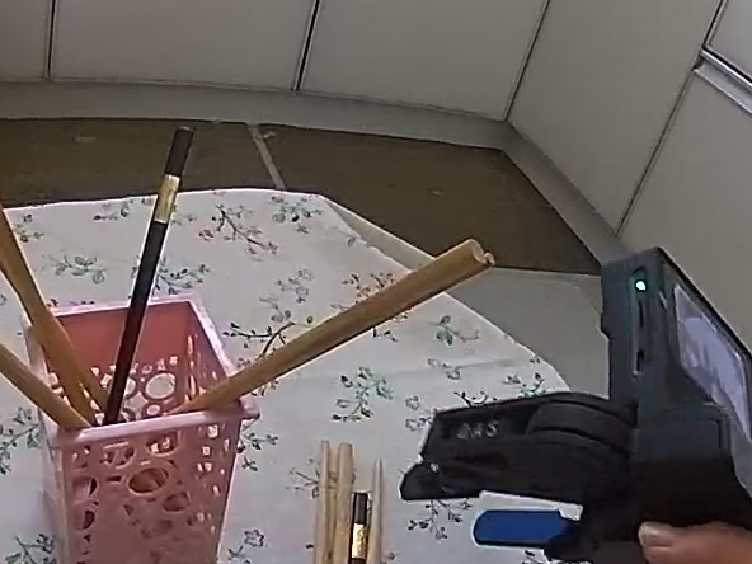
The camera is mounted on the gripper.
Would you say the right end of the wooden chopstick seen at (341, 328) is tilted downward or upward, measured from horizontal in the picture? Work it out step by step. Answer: Ends: right (487, 250); left (196, 408)
Result: Up
